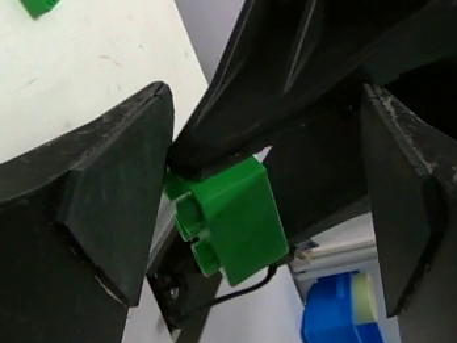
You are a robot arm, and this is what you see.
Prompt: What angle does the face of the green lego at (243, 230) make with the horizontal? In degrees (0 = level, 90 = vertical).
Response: 58 deg

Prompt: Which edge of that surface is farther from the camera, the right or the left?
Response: the right edge

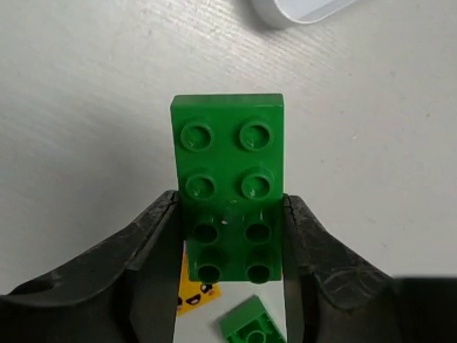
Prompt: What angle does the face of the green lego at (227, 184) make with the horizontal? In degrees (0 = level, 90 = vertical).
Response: 19 deg

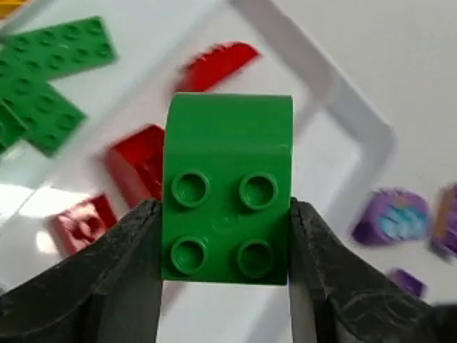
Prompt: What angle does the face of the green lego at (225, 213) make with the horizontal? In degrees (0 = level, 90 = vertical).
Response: 33 deg

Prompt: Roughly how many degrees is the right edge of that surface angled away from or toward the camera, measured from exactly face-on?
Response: 3 deg toward the camera

